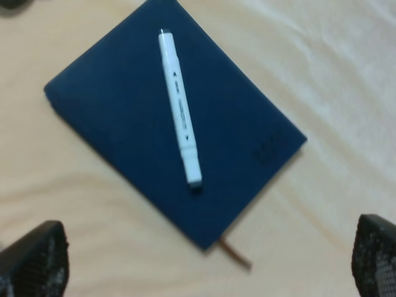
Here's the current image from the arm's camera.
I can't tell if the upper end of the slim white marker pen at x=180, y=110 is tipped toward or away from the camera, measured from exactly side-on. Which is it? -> Away.
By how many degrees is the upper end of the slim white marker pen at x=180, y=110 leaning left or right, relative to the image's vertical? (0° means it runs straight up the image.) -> Left by 12 degrees.
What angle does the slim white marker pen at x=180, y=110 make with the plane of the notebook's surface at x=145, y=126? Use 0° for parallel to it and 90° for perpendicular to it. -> 1 degree.
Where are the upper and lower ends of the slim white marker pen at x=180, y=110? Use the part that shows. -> x=163, y=29 and x=195, y=188
